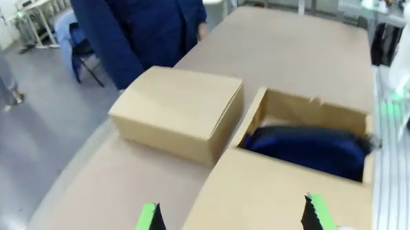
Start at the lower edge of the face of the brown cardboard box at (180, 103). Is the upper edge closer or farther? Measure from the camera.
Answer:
farther
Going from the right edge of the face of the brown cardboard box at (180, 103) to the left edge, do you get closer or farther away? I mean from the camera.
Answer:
farther away
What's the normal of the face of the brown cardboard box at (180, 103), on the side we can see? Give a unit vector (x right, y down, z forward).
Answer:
x=-0.13, y=-0.70, z=-0.70
